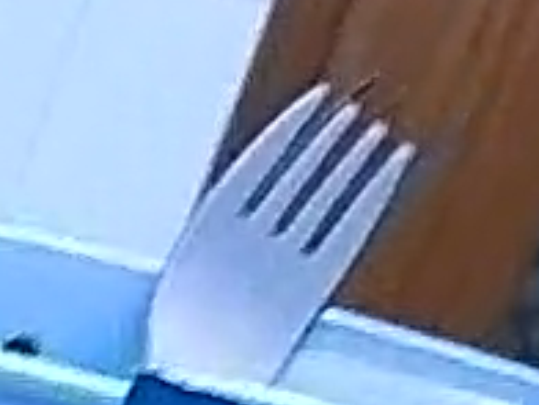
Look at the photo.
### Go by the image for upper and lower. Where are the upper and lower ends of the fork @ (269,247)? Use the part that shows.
(362,105) and (176,390)

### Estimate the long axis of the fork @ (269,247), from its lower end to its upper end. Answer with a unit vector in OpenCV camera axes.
(0.54, -0.84, 0.03)

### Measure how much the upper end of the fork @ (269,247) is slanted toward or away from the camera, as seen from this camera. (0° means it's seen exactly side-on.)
0°

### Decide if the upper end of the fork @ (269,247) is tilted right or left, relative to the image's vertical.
right

